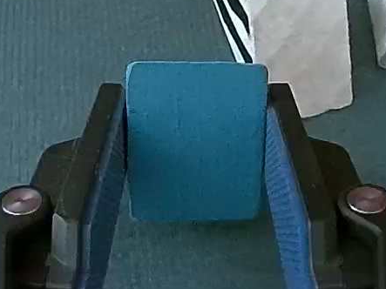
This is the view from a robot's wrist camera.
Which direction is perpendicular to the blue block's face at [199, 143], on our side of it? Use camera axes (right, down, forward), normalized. [0.05, 0.41, -0.91]
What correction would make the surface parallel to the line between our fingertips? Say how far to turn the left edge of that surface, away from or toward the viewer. Turn it away from the viewer by 3 degrees.
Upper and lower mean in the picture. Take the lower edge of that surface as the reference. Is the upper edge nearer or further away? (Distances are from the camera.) Nearer.
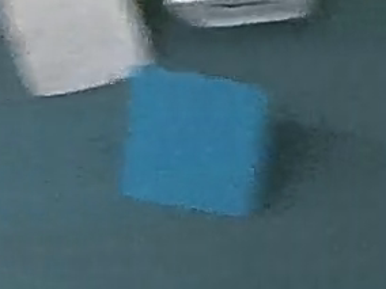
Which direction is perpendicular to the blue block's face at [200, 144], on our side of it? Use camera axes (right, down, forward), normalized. [-0.16, 0.52, -0.84]
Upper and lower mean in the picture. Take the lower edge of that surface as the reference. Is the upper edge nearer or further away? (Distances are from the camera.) Nearer.
